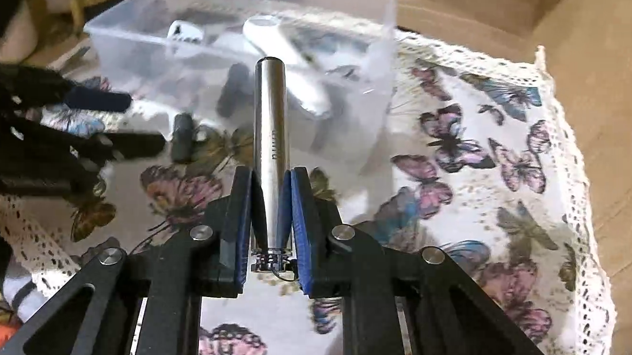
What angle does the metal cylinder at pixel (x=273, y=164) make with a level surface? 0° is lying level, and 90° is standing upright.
9 degrees

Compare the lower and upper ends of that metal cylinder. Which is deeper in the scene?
the upper end

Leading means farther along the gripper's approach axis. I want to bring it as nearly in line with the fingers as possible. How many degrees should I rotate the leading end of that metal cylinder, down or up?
turn it 37 degrees down

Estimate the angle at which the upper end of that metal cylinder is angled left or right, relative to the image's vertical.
2 degrees left

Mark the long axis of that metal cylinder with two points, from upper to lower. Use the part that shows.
(x=269, y=57) and (x=276, y=271)

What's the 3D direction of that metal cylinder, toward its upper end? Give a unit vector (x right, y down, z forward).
(-0.10, -0.91, 0.40)

